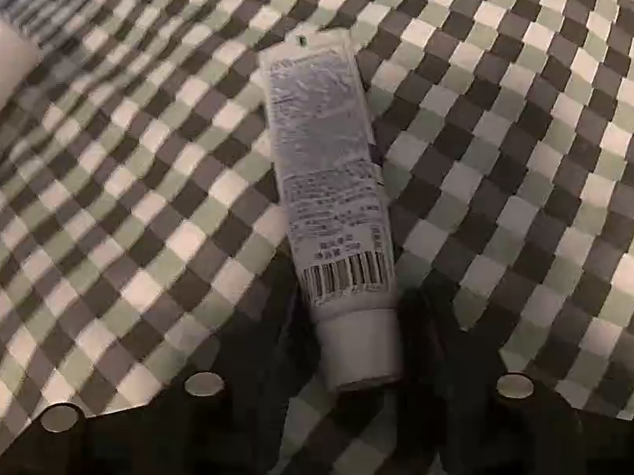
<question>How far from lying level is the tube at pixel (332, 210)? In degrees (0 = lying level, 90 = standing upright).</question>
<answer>2 deg</answer>
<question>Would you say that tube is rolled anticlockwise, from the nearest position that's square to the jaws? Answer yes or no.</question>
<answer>Yes</answer>
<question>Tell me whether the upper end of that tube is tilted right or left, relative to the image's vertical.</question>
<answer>Left</answer>
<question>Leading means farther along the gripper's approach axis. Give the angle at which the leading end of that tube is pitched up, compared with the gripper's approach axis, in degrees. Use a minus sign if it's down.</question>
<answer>47</answer>
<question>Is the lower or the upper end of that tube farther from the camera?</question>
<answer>Upper</answer>
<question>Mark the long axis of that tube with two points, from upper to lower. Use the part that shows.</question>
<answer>(304, 28) and (364, 390)</answer>
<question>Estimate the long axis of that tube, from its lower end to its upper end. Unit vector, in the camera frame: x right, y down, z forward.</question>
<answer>[-0.14, -0.93, 0.35]</answer>
